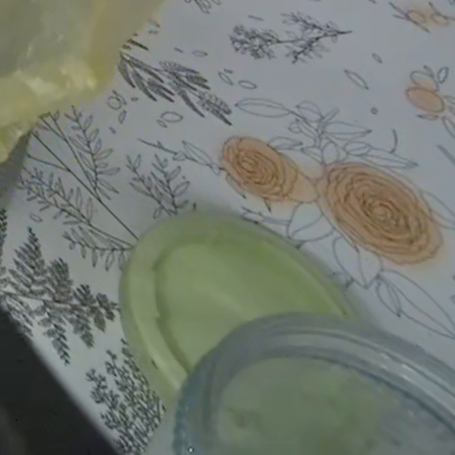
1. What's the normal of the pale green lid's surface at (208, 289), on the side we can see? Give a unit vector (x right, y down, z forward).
(0.26, -0.40, -0.88)
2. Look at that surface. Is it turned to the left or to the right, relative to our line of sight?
To the right.
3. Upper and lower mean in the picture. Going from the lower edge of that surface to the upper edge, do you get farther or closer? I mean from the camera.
Farther.
